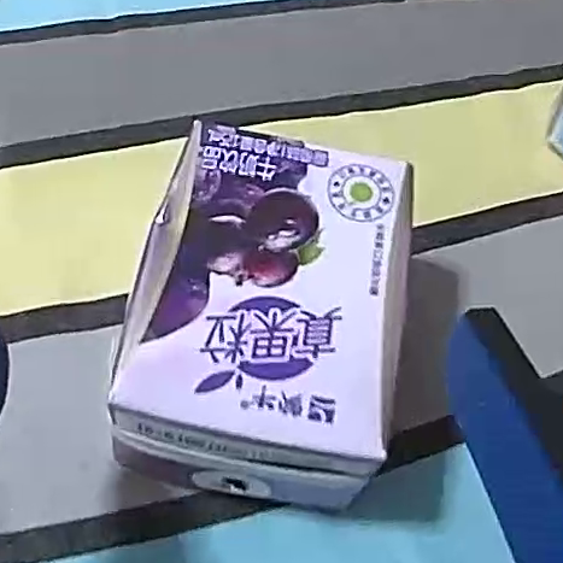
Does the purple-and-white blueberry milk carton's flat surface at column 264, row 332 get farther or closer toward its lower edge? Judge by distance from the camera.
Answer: Closer
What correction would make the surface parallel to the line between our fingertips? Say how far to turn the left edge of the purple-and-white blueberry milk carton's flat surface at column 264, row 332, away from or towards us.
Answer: Turn it 4° away from us
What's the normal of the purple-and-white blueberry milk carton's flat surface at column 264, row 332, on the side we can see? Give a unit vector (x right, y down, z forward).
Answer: (0.14, -0.56, -0.82)
